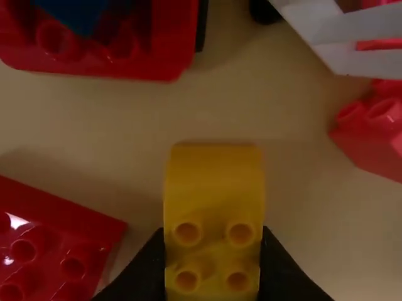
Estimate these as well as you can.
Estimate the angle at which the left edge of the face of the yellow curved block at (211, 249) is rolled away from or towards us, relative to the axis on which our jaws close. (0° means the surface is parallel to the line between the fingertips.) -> 2 degrees away from us.
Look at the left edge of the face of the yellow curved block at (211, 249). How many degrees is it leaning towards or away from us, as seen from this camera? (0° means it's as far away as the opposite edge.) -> 1 degree away from us.
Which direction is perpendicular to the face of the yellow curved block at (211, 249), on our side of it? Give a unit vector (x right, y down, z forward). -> (-0.06, -0.02, -1.00)
